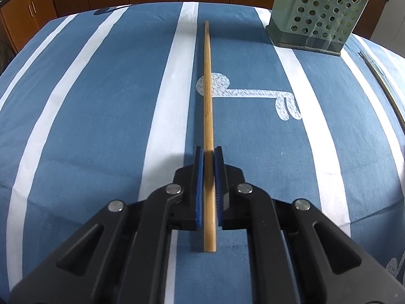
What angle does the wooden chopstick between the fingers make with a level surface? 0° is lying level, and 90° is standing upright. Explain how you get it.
Ends: upper <207, 21>; lower <209, 251>
Axis, lower to upper (right, down, forward): [0.01, -0.89, 0.45]
Up: [0.04, -0.41, -0.91]
Result: 2 deg
